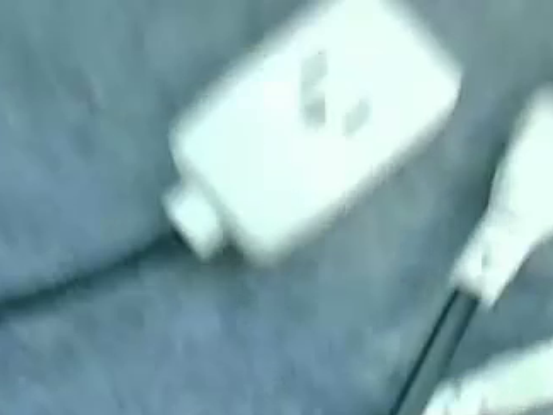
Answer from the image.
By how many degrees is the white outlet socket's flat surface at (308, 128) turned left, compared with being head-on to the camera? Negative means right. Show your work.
Normal (right, down, forward): [0.07, -0.16, -0.99]
Result: -6
